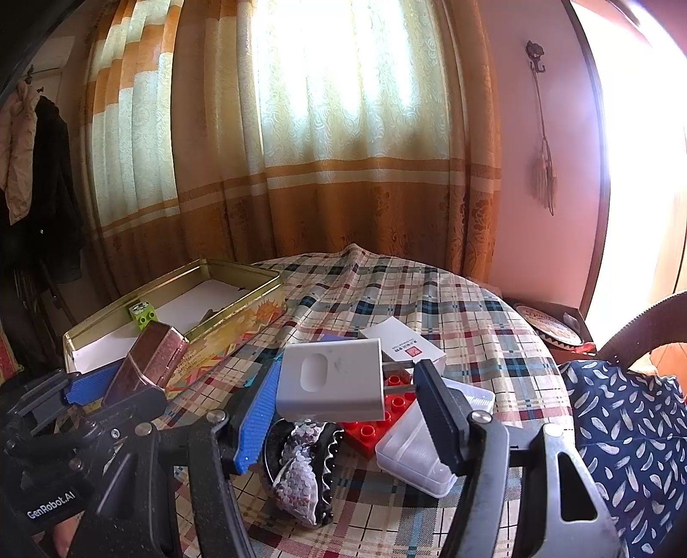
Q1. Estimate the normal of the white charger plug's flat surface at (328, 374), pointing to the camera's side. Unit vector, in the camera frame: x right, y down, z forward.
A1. x=-0.15, y=-0.73, z=-0.67

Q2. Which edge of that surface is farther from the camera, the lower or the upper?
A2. upper

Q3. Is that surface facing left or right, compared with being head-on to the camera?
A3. left

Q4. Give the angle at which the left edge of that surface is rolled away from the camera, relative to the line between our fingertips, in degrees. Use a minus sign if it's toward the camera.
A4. 8

